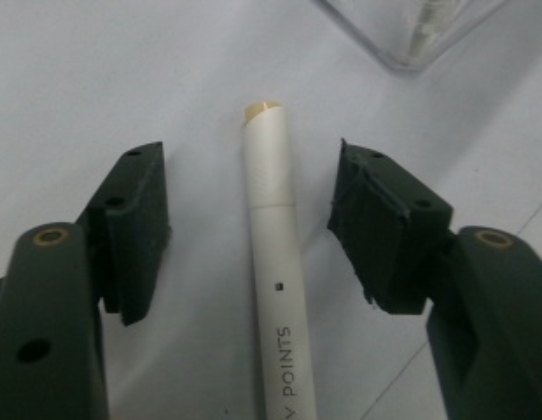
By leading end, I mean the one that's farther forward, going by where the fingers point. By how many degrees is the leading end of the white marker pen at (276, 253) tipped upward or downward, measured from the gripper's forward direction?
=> Upward by 63 degrees.
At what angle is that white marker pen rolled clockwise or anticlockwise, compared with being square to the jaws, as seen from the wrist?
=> Anticlockwise by 5 degrees.
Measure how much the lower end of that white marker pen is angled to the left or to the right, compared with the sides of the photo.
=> To the right by 5 degrees.
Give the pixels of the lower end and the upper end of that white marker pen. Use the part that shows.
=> (291, 419) and (261, 102)
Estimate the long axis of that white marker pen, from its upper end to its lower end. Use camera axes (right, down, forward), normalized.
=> [0.09, 0.98, -0.15]
